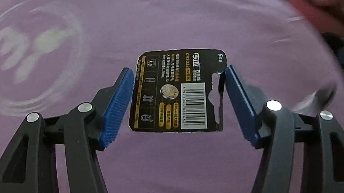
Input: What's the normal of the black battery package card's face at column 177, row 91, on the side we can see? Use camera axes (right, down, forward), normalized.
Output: [-0.19, -0.28, -0.94]
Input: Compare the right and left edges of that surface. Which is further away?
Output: Left.
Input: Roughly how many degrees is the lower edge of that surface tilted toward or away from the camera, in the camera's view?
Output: 18° toward.
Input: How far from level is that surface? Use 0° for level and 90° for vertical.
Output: 19°.
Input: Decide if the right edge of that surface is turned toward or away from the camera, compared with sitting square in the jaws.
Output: Toward.
